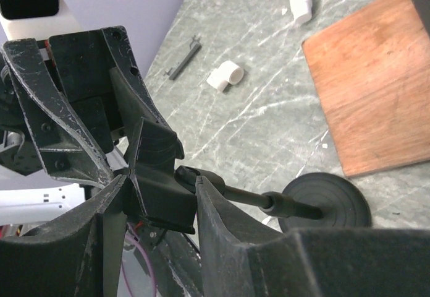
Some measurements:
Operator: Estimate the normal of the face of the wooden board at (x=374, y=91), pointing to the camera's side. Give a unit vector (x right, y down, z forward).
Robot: [-0.61, -0.24, -0.76]
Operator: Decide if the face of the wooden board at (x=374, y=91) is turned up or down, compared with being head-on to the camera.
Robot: Up
